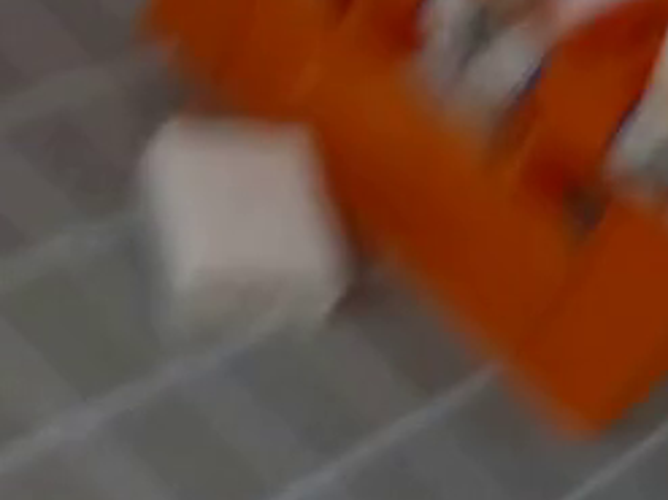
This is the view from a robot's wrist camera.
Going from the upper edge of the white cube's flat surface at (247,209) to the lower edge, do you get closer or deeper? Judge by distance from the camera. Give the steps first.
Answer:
Normal (right, down, forward): x=0.25, y=-0.58, z=-0.77
Result: Closer
